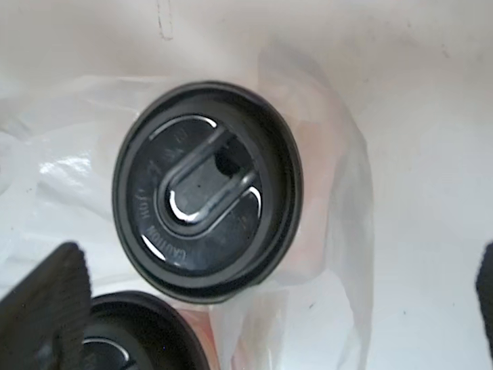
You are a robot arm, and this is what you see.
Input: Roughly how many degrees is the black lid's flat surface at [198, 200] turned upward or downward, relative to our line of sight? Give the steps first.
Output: Normal (right, down, forward): x=-0.22, y=0.03, z=-0.98
Result: 3 deg downward
